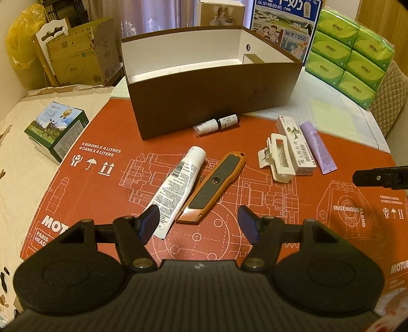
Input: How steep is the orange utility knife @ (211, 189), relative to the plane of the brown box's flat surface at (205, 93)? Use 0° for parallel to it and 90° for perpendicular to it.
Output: 31°.
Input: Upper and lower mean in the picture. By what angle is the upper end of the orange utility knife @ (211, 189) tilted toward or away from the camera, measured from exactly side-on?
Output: Away by 25°.
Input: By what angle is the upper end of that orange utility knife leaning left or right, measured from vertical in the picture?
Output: Right by 39°.
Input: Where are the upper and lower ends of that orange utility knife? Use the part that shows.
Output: (241, 151) and (181, 226)
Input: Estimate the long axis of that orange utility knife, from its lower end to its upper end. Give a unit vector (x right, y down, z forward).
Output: (0.59, -0.66, 0.46)
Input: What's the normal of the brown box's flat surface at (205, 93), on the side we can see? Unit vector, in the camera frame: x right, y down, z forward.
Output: (0.38, 0.78, -0.49)
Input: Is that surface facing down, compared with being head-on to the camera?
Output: Yes.
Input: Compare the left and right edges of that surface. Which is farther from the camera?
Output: Right.
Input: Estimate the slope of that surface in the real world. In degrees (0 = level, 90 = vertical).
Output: 89°.
